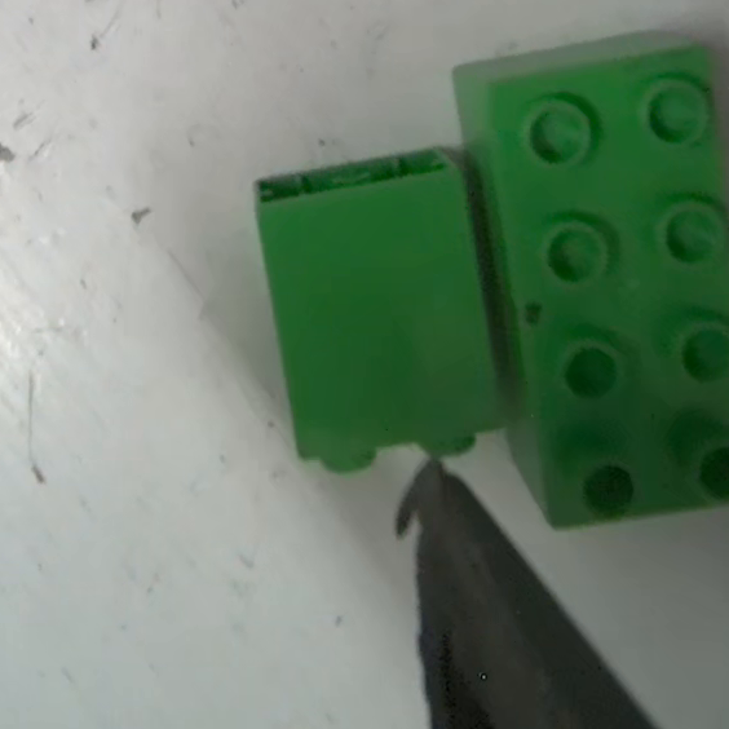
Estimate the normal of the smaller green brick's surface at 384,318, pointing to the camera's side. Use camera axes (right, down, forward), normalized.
(0.12, 0.42, -0.90)
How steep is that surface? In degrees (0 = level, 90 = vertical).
1°
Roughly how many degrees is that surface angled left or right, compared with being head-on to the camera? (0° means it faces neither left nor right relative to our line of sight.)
Right by 9°
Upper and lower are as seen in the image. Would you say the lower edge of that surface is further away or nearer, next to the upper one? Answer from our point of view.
Further away
